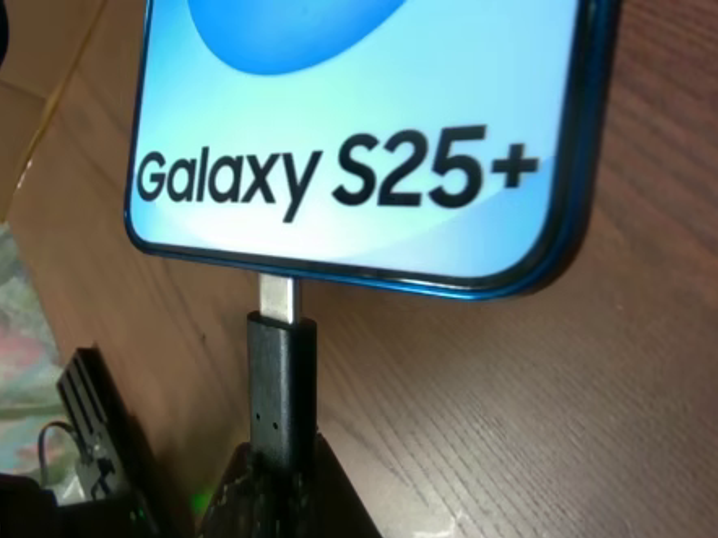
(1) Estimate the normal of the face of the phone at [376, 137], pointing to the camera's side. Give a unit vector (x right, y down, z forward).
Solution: x=-0.47, y=-0.11, z=-0.87
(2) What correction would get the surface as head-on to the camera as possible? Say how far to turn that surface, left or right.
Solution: turn it right by 28°
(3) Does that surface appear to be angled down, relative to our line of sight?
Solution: no
